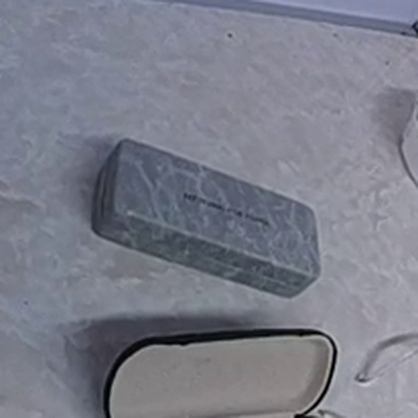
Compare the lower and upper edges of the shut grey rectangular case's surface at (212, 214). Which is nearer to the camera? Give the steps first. Normal (right, down, forward): (0.49, -0.54, -0.68)
Result: the lower edge
